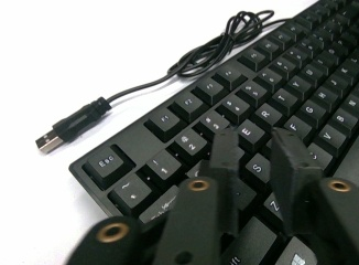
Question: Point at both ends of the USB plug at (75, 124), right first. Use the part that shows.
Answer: (107, 102) and (40, 149)

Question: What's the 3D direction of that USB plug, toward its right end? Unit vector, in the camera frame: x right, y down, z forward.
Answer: (0.72, -0.65, 0.26)

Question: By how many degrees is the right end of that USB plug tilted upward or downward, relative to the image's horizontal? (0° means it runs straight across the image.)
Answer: Up by 35 degrees.

